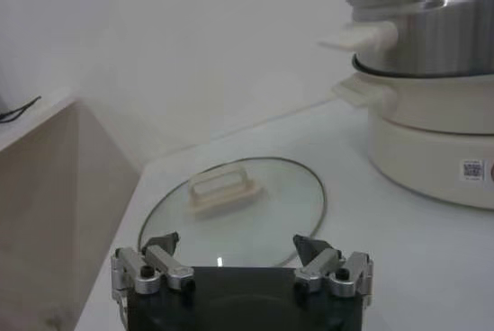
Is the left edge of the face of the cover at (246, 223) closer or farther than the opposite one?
Farther

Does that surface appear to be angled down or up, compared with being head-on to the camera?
Up

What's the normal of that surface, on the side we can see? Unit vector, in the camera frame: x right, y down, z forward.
(-0.27, -0.81, -0.52)

